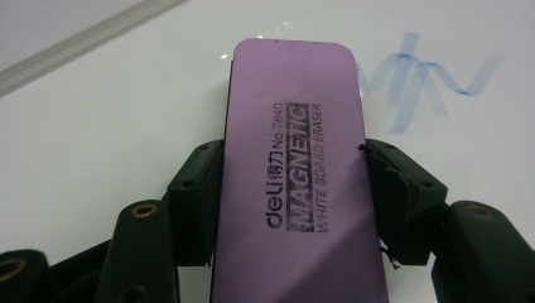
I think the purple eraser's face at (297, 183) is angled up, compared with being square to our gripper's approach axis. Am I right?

Yes

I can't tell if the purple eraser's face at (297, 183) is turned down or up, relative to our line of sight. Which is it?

Up

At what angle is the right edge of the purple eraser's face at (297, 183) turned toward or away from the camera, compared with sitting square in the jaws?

3 deg away from the camera

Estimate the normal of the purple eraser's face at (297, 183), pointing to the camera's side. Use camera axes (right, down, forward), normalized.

x=0.05, y=-0.40, z=-0.92

